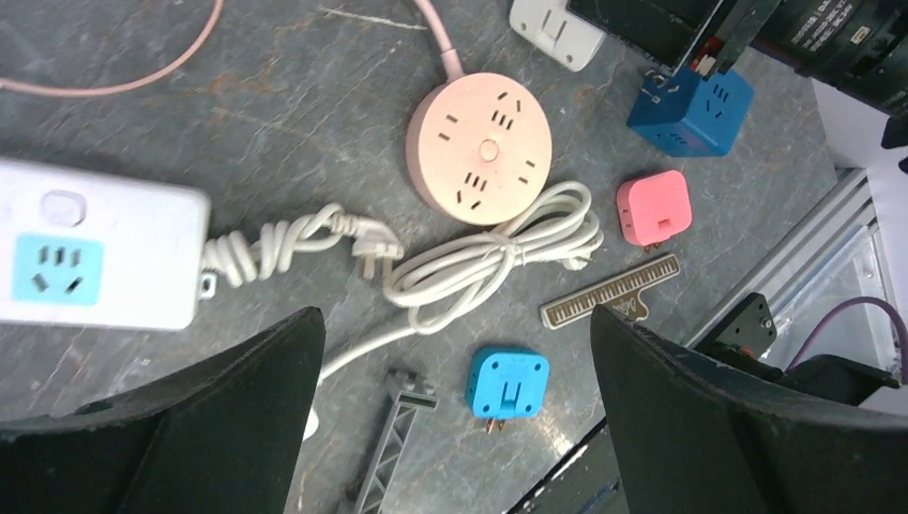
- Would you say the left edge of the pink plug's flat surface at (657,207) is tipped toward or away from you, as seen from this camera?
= toward
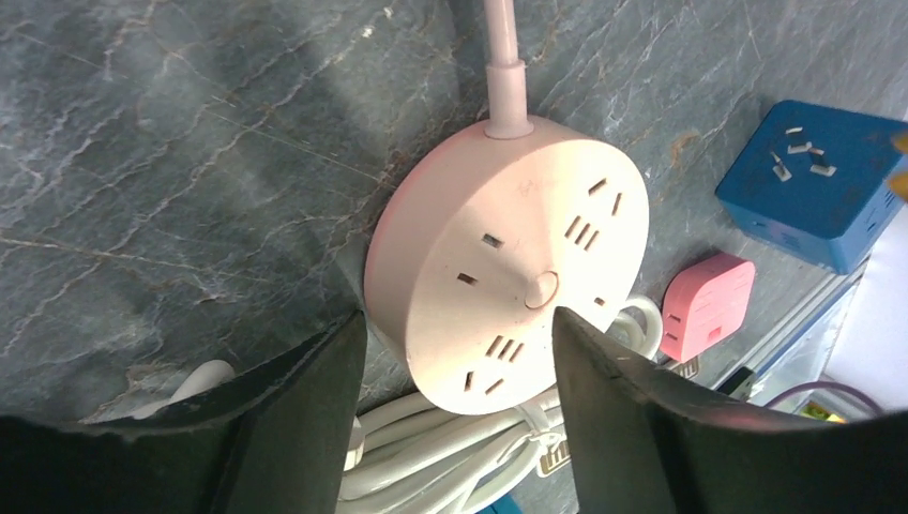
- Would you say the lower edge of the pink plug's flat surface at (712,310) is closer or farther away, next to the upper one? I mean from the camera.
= farther away
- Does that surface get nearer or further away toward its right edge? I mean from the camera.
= further away
